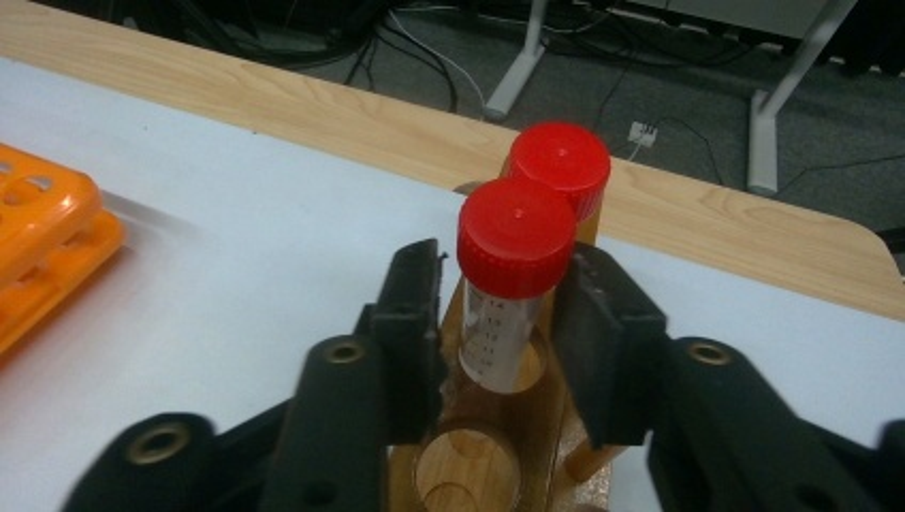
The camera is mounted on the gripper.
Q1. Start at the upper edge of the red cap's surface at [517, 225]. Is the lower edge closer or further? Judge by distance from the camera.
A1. closer

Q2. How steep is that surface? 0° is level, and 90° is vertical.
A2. 5°

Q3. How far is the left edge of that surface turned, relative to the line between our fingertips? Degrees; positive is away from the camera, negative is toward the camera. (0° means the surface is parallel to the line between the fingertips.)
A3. -1

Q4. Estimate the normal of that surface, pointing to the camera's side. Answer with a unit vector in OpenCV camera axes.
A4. (0.02, -0.55, -0.84)

